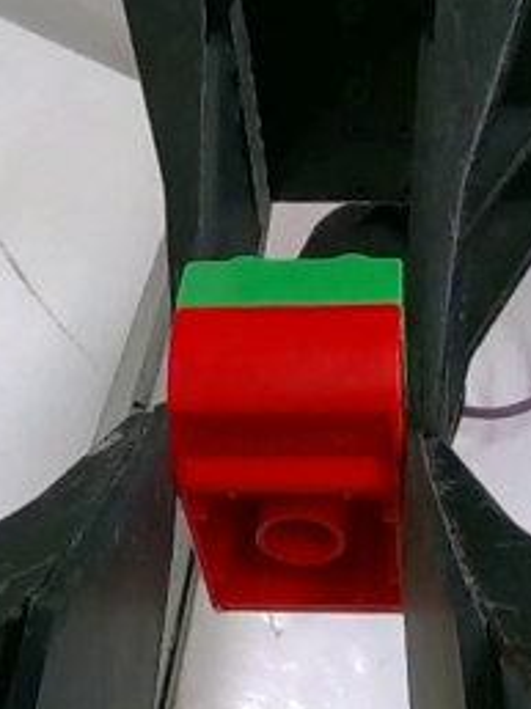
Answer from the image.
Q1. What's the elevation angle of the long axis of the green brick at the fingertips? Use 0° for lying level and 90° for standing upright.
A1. 30 deg

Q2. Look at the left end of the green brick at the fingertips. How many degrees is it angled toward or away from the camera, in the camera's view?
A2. away by 6 deg

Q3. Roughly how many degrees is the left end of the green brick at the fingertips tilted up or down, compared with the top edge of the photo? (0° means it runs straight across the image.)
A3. down by 2 deg

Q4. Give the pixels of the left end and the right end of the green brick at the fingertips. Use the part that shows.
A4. (x=176, y=285) and (x=402, y=279)

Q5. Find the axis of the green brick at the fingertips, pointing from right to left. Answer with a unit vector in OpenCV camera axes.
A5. (-0.99, 0.02, 0.13)

